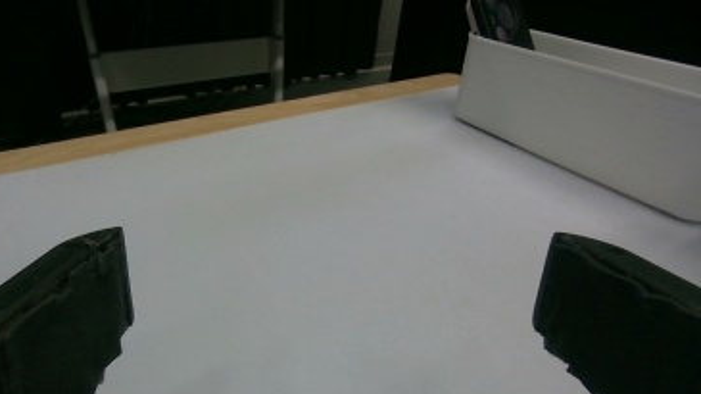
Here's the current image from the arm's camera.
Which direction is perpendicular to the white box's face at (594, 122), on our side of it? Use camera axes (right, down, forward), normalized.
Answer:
(-0.79, 0.30, -0.54)
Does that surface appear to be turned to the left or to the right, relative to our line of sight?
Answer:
to the left
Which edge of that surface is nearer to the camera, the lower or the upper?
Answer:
the upper edge
